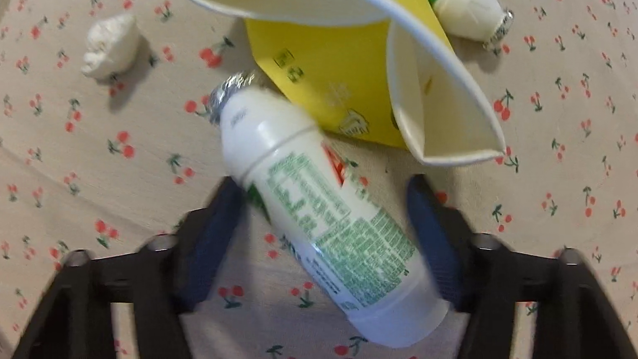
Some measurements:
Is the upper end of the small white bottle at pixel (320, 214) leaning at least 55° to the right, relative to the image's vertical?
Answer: No.
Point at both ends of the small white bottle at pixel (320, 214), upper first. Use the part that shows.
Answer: (228, 79) and (424, 337)
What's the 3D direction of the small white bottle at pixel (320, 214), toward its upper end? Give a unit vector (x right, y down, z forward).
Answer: x=-0.59, y=-0.81, z=0.06
